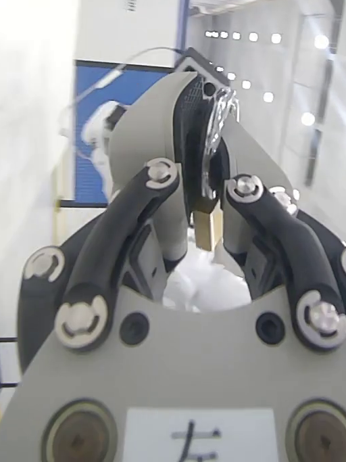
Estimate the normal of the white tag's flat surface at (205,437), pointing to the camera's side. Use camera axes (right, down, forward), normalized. (-0.07, -0.58, -0.81)
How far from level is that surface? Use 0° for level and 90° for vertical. 79°
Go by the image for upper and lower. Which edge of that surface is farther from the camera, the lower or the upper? Upper
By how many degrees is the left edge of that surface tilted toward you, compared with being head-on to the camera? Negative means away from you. 0
